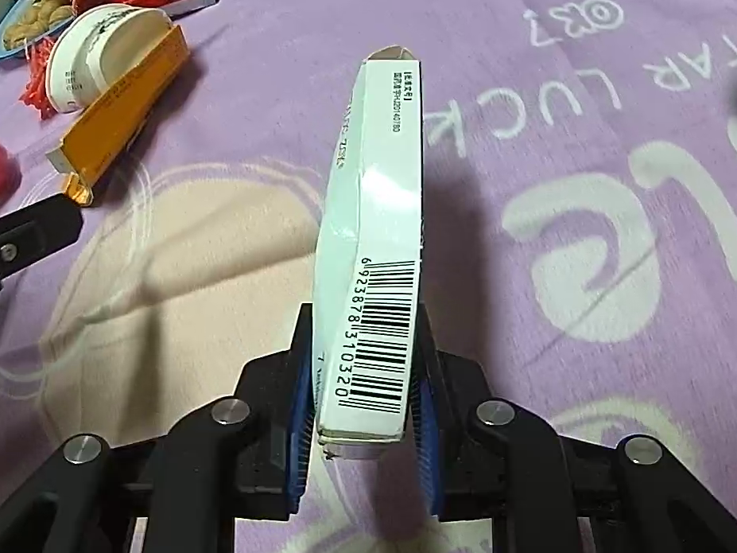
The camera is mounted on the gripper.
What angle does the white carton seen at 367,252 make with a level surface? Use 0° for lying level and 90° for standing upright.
2 deg
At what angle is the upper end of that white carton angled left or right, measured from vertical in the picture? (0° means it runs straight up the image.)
right by 4 deg
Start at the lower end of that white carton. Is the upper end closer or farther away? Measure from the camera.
farther away
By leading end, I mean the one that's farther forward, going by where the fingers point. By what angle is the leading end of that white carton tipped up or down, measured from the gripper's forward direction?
up by 40 deg
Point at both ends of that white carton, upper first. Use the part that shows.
382,46 and 351,456
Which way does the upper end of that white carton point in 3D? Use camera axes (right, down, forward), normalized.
(0.07, -0.89, 0.44)
